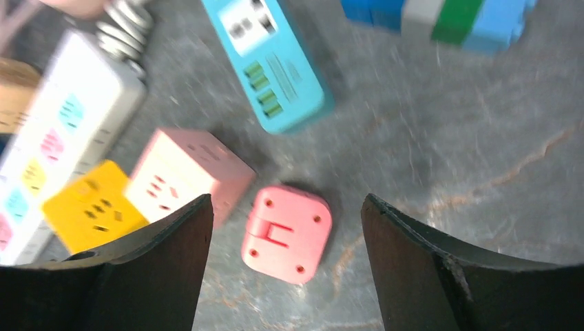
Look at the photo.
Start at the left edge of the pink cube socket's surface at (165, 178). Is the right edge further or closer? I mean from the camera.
Closer.

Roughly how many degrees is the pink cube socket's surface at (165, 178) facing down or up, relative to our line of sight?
Down by 6 degrees.

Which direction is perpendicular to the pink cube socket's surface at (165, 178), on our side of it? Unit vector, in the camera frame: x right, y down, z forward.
x=-0.32, y=0.05, z=-0.95

